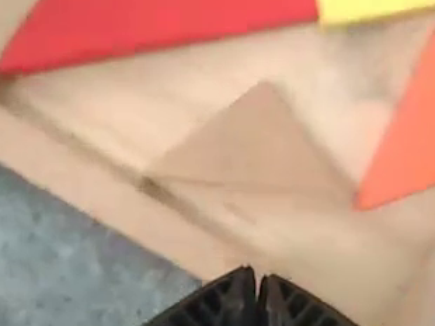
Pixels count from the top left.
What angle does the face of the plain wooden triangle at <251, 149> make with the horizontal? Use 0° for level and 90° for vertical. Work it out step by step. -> Normal (right, down, forward): (0.03, -0.04, -1.00)
Up: (0.04, -0.02, -1.00)
Result: 1 deg
